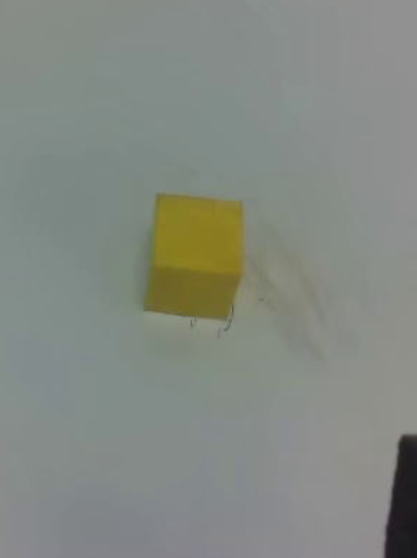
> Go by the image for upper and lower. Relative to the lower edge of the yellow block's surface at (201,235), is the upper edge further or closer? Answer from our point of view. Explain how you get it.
Normal (right, down, forward): (0.11, -0.41, -0.90)
Result: Further.
